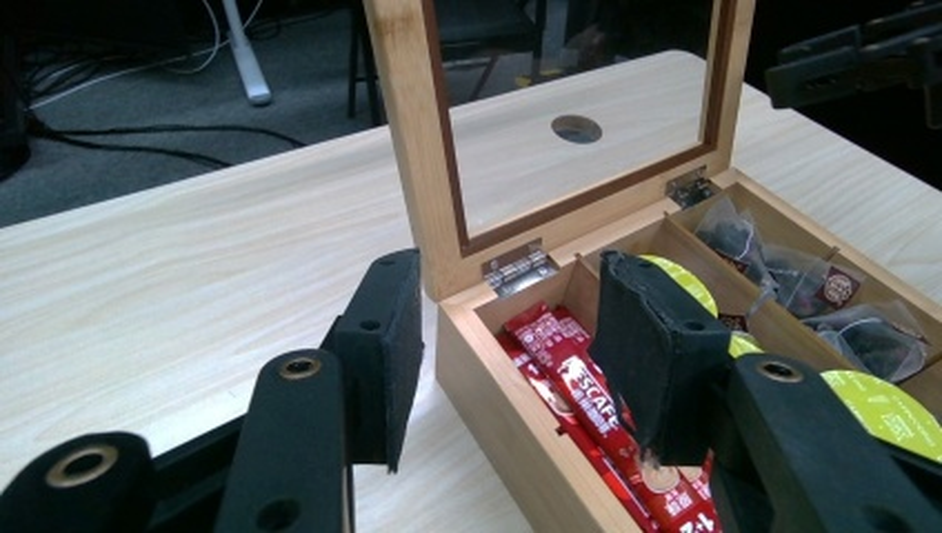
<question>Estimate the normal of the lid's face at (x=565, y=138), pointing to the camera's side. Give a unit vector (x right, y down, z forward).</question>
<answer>x=0.51, y=0.22, z=-0.83</answer>
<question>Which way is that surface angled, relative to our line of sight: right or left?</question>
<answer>right</answer>
